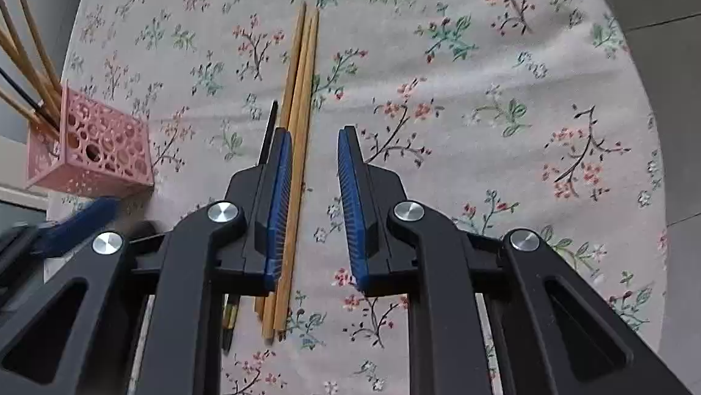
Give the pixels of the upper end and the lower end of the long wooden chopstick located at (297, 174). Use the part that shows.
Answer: (315, 9) and (280, 336)
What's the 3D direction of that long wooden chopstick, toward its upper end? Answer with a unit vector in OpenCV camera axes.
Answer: (0.08, -1.00, 0.01)
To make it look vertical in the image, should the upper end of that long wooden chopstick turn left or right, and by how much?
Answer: turn it left by 6 degrees
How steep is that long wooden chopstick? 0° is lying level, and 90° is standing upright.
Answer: 0 degrees
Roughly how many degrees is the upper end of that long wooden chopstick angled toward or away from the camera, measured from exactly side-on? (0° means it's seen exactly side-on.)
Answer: away from the camera by 4 degrees
